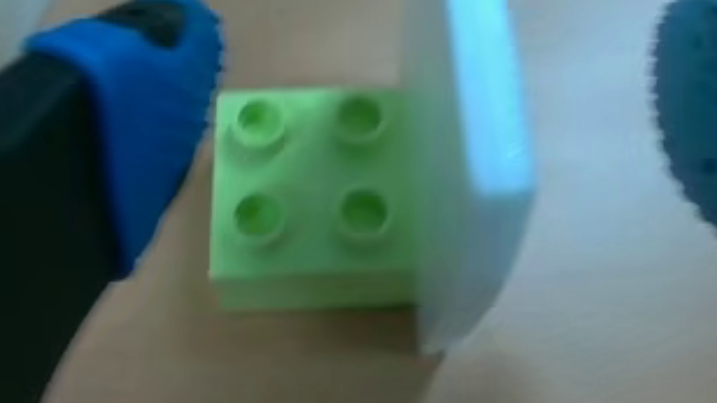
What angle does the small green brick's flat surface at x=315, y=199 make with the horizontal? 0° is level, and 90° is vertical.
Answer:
4 degrees
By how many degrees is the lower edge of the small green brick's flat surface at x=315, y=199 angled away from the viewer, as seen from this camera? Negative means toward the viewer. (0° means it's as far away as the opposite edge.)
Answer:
-17
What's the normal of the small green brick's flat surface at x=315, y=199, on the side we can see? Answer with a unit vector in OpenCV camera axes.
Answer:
(0.02, -0.29, -0.96)
